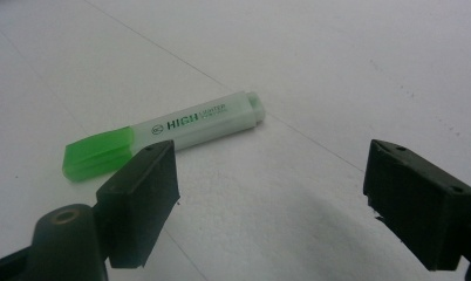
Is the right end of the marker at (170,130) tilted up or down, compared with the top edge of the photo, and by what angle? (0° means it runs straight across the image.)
17 deg up
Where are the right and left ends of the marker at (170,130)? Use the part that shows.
(262,103) and (59,163)
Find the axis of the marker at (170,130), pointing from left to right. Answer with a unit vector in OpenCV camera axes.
x=0.95, y=-0.30, z=0.07
